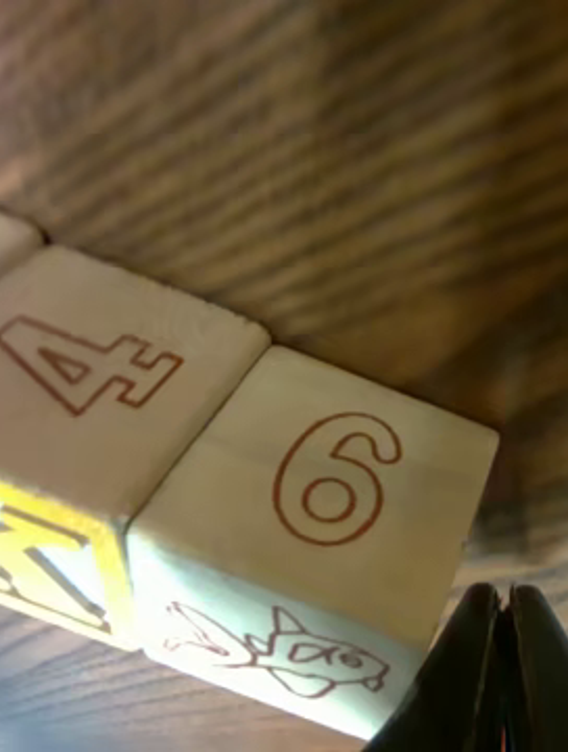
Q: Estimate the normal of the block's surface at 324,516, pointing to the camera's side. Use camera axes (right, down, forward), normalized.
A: [-0.08, -0.55, -0.83]
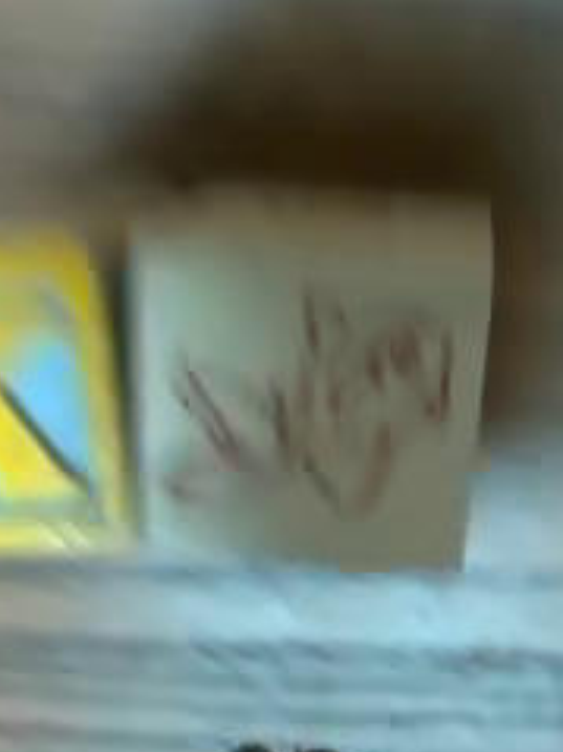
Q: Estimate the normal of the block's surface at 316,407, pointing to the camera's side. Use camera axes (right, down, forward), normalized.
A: [-0.15, 0.30, -0.94]
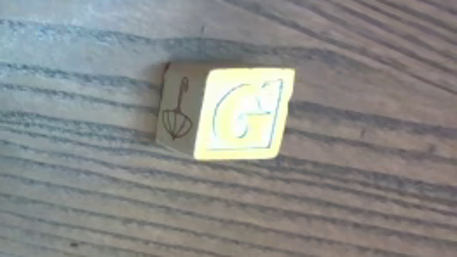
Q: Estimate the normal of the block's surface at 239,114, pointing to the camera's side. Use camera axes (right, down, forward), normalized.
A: [0.46, 0.17, -0.87]
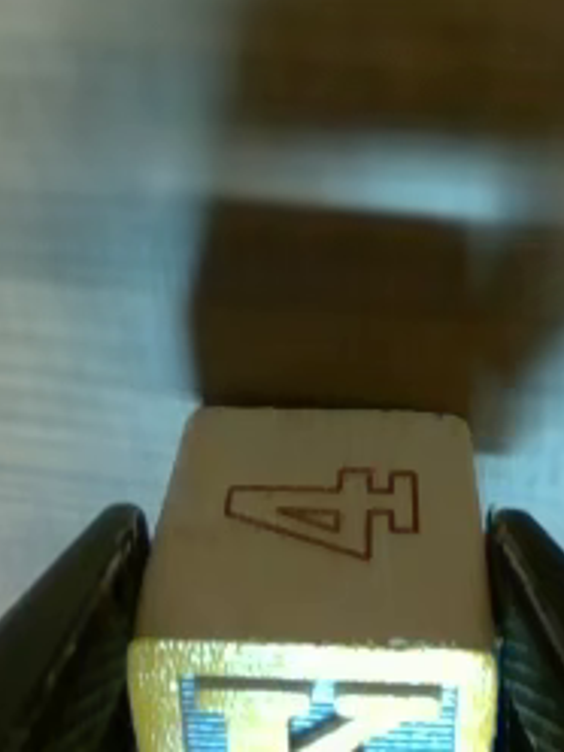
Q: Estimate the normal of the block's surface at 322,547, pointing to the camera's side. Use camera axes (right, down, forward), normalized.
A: [-0.03, -0.82, -0.57]
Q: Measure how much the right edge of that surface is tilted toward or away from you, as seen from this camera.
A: 1° toward.
